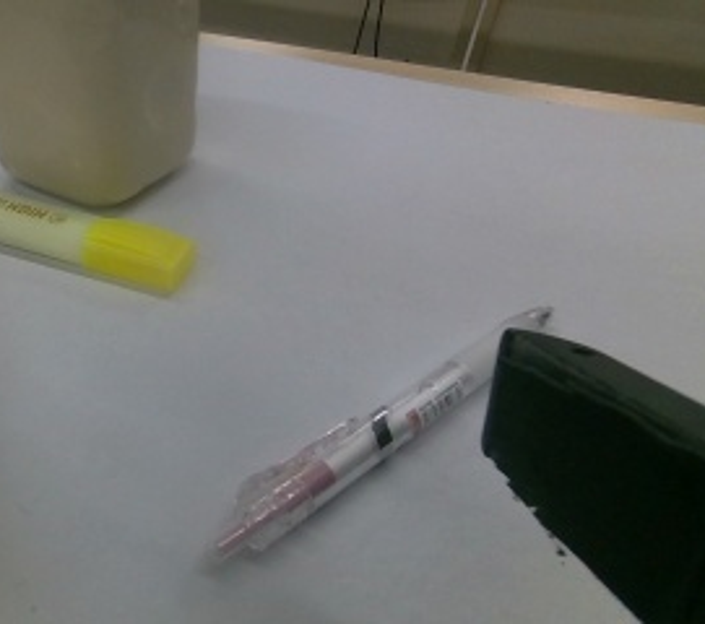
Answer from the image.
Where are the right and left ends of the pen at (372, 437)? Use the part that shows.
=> (551, 309) and (209, 551)
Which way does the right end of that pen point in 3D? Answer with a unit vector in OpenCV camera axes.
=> x=0.67, y=-0.40, z=0.63
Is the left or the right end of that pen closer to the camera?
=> the left end
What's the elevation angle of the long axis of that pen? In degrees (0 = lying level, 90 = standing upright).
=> 1 degree
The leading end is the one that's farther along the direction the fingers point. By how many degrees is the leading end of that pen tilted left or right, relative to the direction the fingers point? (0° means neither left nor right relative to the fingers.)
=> right by 59 degrees
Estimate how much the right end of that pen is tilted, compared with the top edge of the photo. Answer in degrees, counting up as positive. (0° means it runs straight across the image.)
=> 35
